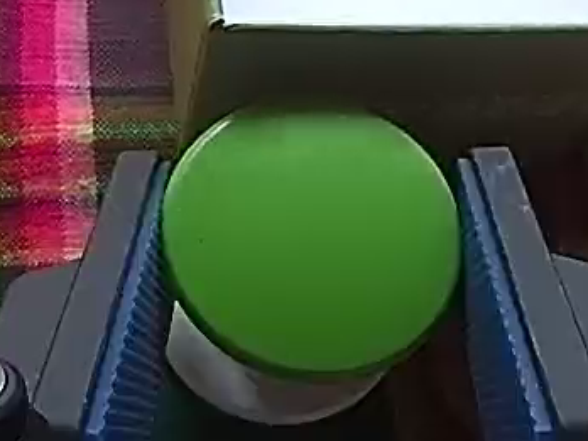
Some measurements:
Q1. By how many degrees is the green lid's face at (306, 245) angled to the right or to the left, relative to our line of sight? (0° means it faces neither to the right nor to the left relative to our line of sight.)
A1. Right by 5°.

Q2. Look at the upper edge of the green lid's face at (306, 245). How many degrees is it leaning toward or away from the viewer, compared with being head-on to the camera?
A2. Away by 23°.

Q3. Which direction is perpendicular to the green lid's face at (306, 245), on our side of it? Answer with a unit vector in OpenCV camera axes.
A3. x=0.07, y=-0.41, z=-0.91

